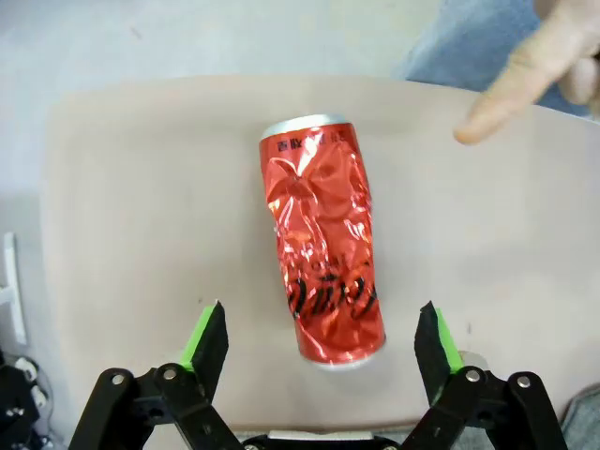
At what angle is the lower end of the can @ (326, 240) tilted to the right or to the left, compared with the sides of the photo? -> 7° to the right
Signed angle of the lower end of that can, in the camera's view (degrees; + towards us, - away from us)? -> -5
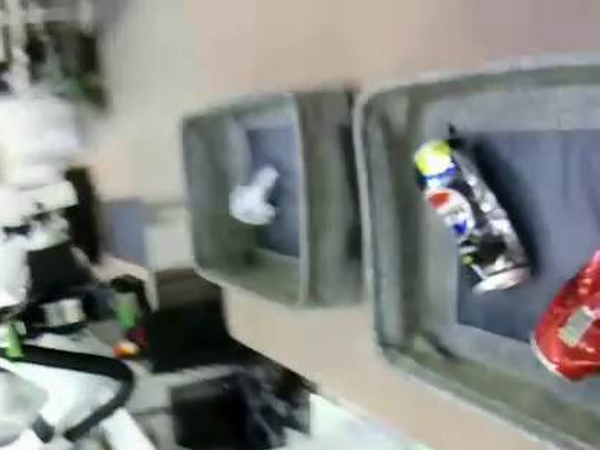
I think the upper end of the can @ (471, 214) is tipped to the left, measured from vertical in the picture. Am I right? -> yes
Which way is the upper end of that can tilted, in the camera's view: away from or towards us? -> away from us
